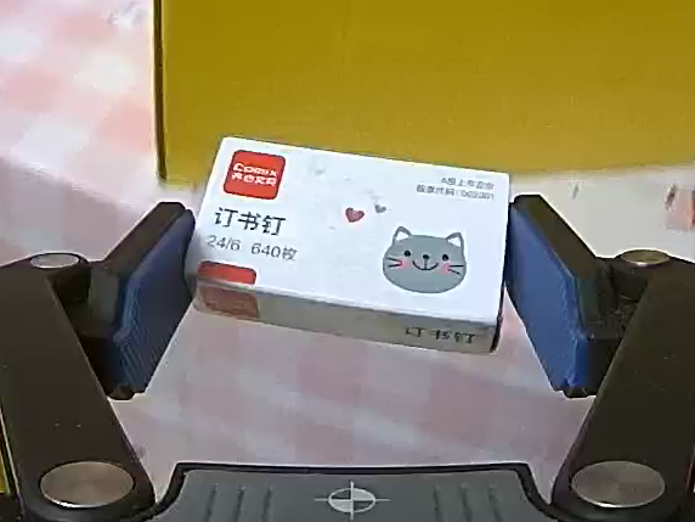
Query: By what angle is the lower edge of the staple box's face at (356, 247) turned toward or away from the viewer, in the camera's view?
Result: toward the viewer by 38°
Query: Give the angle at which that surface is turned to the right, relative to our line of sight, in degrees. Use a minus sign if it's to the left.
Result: -5
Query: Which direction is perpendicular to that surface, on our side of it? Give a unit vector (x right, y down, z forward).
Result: [-0.07, -0.60, -0.80]
